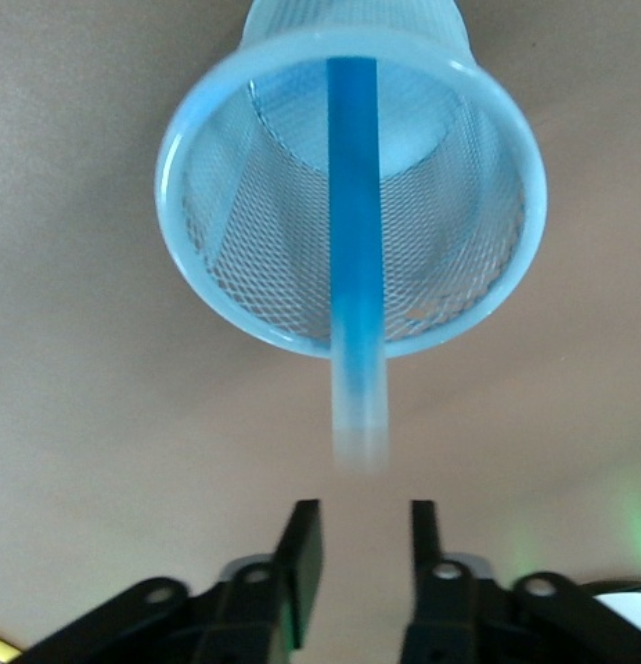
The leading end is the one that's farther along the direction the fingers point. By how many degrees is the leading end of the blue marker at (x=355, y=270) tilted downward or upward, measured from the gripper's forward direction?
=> Up by 72°.
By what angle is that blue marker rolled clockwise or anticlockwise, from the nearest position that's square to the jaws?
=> Anticlockwise by 1°.
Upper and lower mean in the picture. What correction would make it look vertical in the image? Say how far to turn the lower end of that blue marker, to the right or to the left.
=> Turn it left by 1°.
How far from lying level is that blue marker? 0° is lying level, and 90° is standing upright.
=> 56°.
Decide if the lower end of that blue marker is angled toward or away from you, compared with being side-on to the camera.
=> Toward.
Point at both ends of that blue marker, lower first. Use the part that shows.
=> (x=360, y=467) and (x=350, y=57)
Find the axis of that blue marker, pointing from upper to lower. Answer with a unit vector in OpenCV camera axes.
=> [0.01, 0.98, -0.20]
